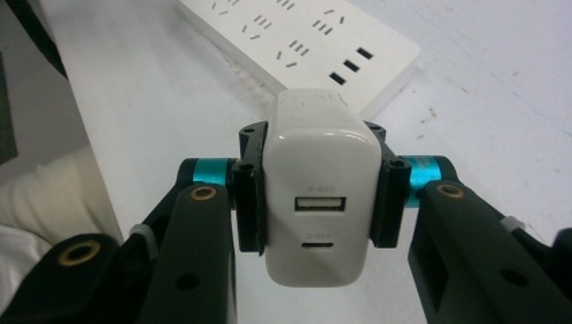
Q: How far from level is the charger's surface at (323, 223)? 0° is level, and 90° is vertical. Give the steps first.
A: Normal (right, down, forward): (0.02, 0.44, -0.90)
Up: (-0.16, -0.35, -0.92)
Result: 48°.
